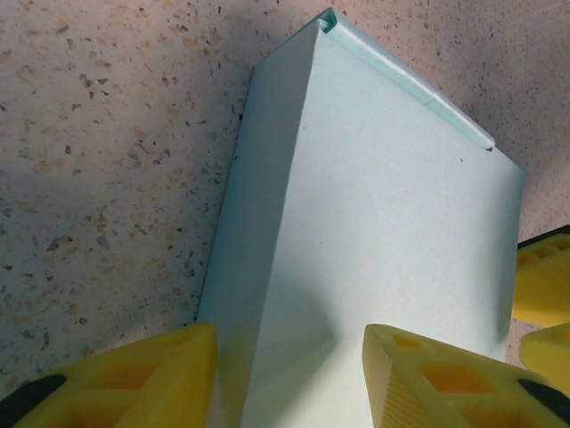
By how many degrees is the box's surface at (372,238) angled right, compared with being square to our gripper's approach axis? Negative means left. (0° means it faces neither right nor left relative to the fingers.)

38

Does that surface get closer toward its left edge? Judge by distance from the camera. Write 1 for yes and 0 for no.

1

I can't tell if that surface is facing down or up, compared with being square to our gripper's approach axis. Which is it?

up

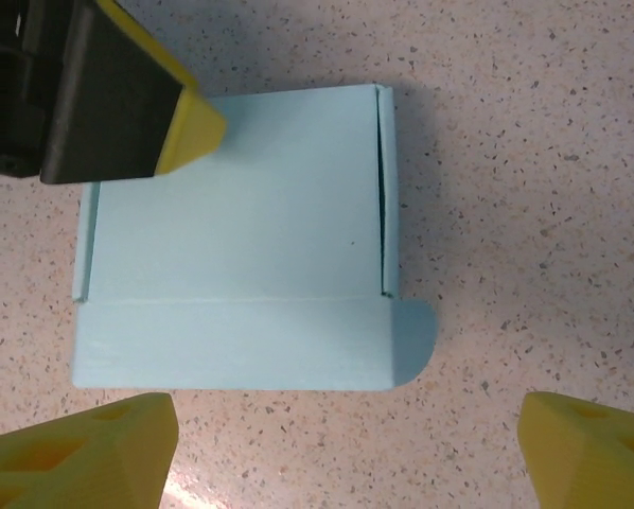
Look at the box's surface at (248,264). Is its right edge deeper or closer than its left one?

closer

